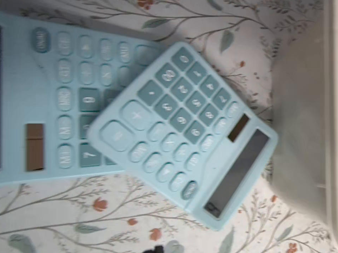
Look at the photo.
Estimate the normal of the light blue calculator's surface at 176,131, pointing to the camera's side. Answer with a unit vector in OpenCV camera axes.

[0.17, -0.04, -0.99]

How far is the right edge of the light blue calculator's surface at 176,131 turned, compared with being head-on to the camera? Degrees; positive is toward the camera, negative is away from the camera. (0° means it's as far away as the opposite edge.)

-11

